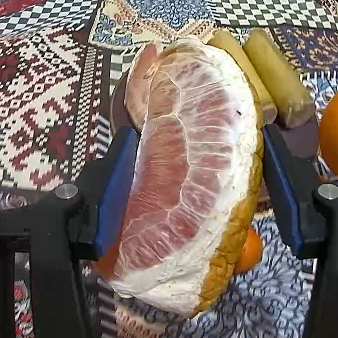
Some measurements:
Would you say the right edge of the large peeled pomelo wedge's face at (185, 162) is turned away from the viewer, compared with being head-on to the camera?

Nope

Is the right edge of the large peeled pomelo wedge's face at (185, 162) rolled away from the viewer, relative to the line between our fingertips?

Nope

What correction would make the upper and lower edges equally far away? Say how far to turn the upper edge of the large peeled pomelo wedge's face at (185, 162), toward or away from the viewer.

Turn it toward the viewer by 23°

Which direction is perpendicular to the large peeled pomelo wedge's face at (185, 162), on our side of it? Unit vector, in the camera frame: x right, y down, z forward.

(-0.39, -0.35, -0.85)

